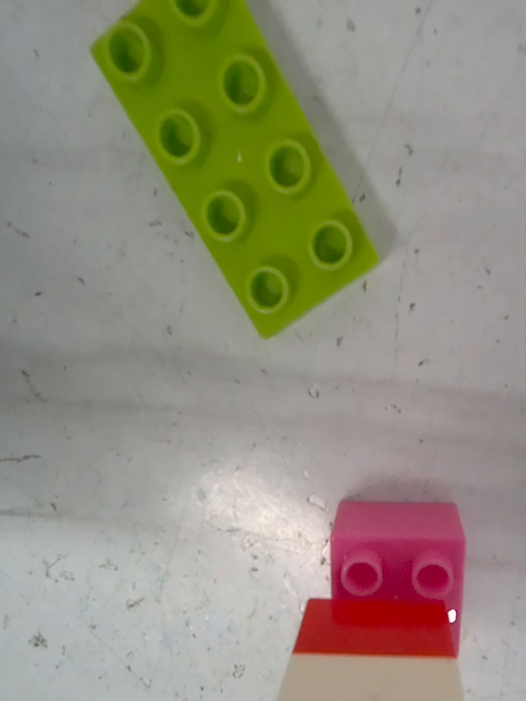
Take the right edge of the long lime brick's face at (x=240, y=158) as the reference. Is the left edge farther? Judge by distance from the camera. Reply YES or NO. YES
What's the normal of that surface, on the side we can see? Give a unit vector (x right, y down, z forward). [-0.25, 0.08, -0.96]
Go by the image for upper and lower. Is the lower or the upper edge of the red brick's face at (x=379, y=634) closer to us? Lower
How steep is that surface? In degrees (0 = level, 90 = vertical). 88 degrees
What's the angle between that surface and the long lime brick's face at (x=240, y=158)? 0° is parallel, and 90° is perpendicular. 89 degrees
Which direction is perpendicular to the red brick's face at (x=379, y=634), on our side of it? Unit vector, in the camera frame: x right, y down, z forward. [-0.02, -1.00, -0.06]
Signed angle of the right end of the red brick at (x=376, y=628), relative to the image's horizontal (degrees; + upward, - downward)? -1
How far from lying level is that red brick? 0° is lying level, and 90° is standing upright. 2 degrees
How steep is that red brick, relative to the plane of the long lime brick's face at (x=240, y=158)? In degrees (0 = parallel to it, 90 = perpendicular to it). 3 degrees
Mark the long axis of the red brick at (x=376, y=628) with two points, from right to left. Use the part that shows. (x=458, y=629) and (x=295, y=627)
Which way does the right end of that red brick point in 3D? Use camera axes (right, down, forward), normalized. [0.98, -0.01, -0.20]
